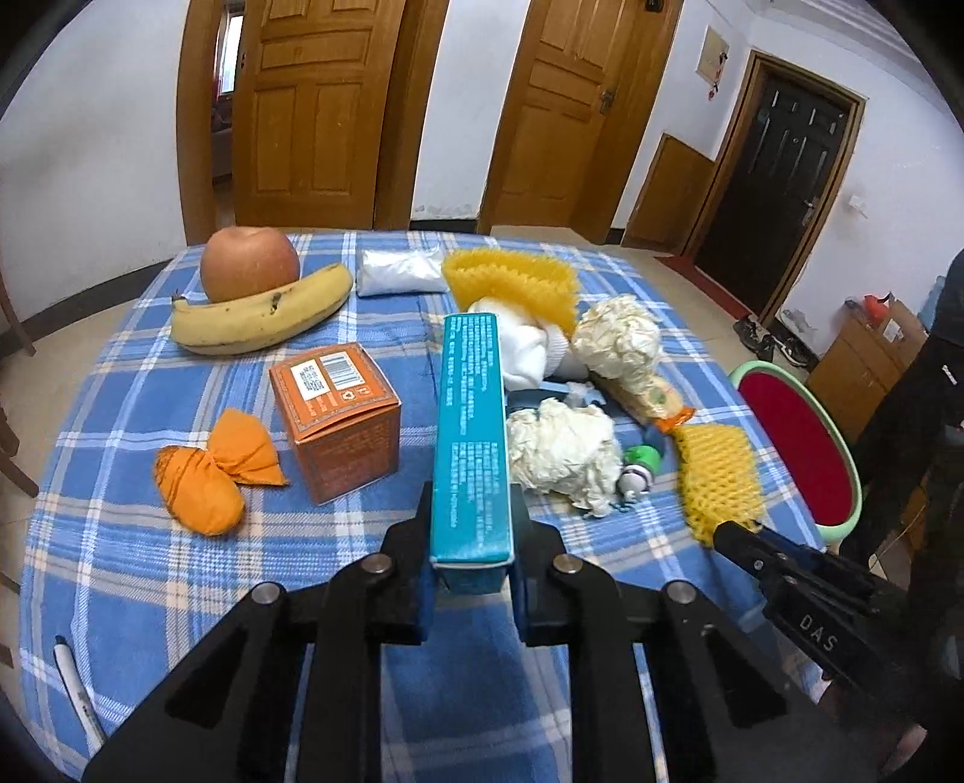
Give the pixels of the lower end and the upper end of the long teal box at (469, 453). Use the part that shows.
(468, 594) and (471, 311)
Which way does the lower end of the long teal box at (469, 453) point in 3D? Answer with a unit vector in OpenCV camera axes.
x=0.01, y=0.78, z=-0.63
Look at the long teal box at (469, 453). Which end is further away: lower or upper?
upper
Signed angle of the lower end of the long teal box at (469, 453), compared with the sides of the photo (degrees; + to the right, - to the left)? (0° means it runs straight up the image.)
-1
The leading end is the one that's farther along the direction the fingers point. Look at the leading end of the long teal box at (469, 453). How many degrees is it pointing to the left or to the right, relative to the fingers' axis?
0 degrees
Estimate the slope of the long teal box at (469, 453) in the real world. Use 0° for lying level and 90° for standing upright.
5 degrees
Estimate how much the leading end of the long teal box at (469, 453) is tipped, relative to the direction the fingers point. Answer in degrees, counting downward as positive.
-37
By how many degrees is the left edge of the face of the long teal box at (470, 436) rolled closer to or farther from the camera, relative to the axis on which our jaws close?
farther by 3 degrees
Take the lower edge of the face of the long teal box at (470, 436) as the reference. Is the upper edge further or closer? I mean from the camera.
further
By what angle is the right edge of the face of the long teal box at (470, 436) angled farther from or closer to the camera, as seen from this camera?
closer by 4 degrees
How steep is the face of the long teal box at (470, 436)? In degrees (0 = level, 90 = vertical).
15 degrees
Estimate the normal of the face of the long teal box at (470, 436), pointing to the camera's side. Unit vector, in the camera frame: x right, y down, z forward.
x=-0.04, y=-0.63, z=-0.77
